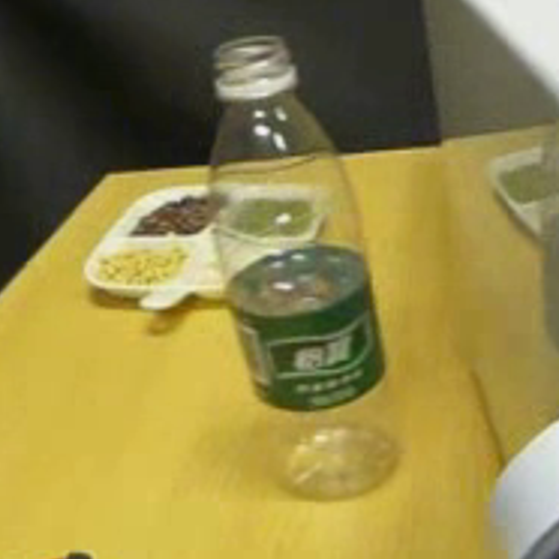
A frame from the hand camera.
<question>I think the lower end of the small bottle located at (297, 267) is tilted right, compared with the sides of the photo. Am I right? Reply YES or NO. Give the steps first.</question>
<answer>Ends: lower (349, 495); upper (249, 38)
Result: YES</answer>
